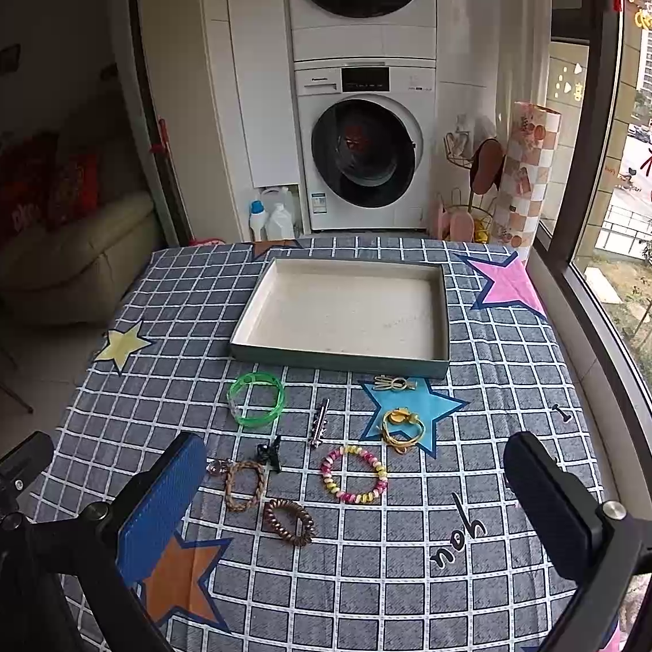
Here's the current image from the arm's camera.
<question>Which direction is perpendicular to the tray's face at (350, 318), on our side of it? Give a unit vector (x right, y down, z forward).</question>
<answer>(-0.10, -0.71, -0.70)</answer>
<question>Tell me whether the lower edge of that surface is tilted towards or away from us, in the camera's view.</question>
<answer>Towards.</answer>
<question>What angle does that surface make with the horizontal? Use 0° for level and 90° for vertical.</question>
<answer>0 degrees.</answer>
